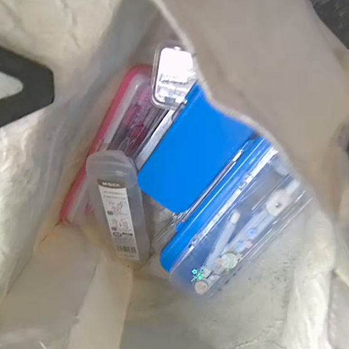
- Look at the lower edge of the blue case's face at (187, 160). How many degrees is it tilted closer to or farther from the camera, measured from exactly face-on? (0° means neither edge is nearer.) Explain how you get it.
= Normal (right, down, forward): x=-0.17, y=0.37, z=-0.91
Result: 20 deg farther.
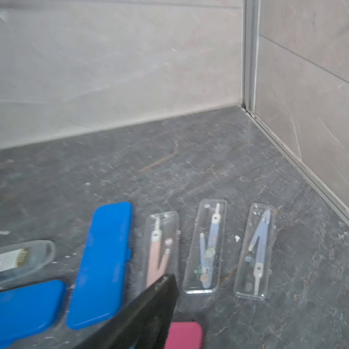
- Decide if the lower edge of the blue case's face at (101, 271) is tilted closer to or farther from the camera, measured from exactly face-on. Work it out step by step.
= Normal (right, down, forward): x=-0.18, y=-0.71, z=-0.68
Result: Closer.
